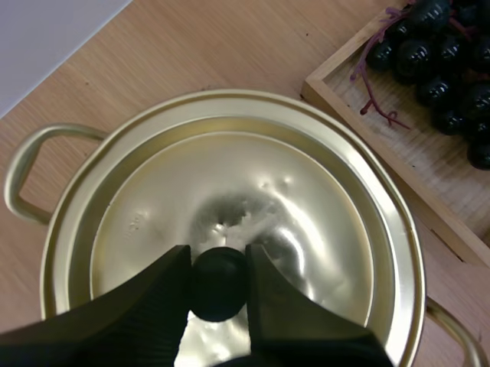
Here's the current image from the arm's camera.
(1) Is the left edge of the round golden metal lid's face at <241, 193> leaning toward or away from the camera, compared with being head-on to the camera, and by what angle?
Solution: 5 degrees away from the camera
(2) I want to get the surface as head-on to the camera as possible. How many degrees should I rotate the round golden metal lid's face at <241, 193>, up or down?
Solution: 0 degrees
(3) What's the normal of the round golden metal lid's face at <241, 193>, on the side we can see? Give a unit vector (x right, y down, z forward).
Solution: x=-0.08, y=-0.03, z=-1.00
